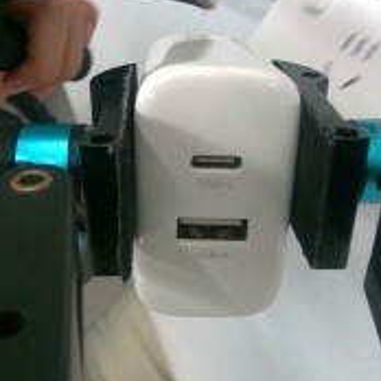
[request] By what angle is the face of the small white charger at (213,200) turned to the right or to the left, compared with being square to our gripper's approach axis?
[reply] 2 degrees left
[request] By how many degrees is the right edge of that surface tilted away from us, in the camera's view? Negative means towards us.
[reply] 4
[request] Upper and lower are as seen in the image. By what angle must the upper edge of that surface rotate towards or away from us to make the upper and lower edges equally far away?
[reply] Turn it 25 degrees away from us
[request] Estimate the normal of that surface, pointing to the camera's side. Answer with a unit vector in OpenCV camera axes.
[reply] [0.02, 0.40, -0.92]
